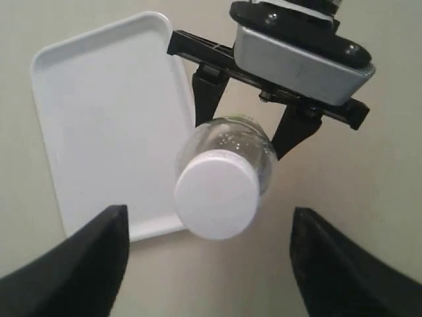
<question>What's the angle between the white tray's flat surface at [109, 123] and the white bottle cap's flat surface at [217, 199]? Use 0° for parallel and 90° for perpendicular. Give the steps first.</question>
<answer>Normal (right, down, forward): [-0.17, 0.01, -0.98]
Other normal: [-0.14, 0.01, -0.99]
Result: 2°</answer>
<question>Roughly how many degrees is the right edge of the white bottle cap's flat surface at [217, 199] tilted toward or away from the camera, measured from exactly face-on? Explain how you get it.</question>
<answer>Normal (right, down, forward): [-0.14, 0.01, -0.99]
Result: 7° toward</answer>
